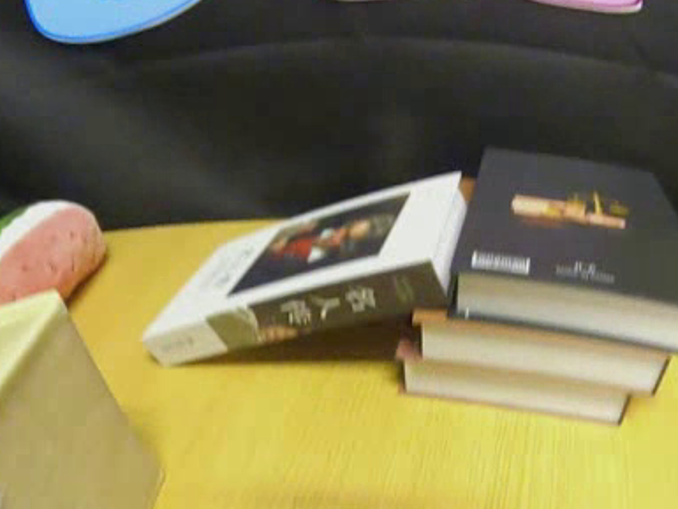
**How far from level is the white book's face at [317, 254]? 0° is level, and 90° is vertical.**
19 degrees

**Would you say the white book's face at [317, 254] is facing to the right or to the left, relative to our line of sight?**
To the left

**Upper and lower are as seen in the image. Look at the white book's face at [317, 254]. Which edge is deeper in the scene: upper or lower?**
The upper edge

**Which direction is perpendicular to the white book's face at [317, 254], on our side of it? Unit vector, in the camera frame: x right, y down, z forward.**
x=-0.45, y=-0.82, z=-0.35

